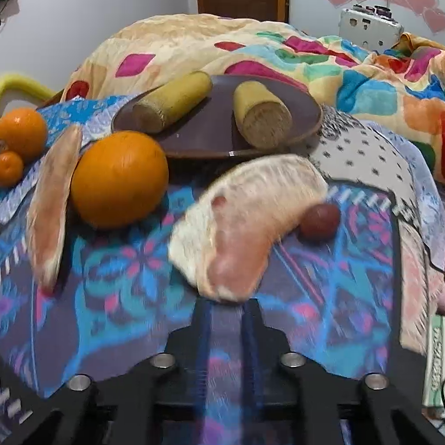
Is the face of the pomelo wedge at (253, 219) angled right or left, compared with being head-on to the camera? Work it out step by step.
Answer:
Normal (right, down, forward): (0.21, -0.39, -0.90)
Result: Right.
